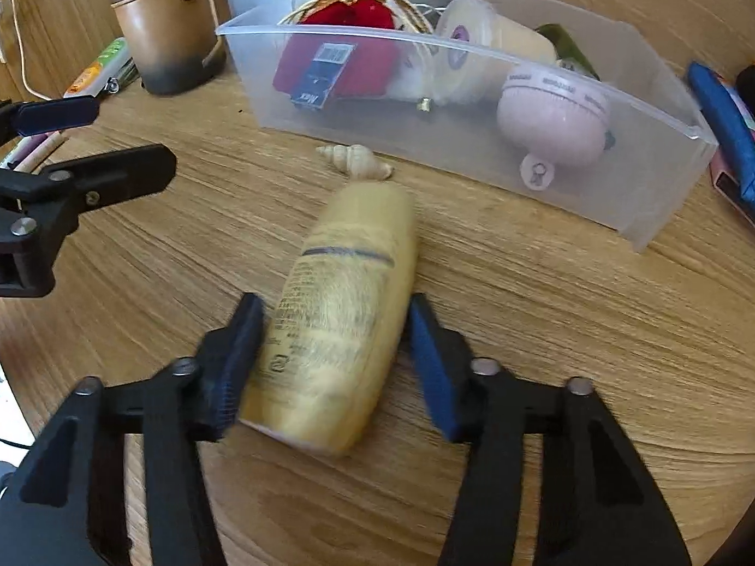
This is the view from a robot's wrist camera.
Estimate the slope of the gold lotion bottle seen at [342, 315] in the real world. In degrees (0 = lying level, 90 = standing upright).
1 deg
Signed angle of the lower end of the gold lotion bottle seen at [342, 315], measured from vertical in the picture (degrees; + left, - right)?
20
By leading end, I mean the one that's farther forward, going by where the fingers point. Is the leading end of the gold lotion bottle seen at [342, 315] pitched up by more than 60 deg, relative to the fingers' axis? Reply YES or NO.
NO
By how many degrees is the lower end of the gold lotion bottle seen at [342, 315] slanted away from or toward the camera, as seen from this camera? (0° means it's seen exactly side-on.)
23 deg toward
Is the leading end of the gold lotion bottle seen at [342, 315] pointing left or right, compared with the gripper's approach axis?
right
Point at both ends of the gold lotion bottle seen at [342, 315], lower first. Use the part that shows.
[291, 445] and [389, 182]
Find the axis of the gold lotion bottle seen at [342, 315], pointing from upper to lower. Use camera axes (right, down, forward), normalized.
(-0.27, 0.86, -0.44)
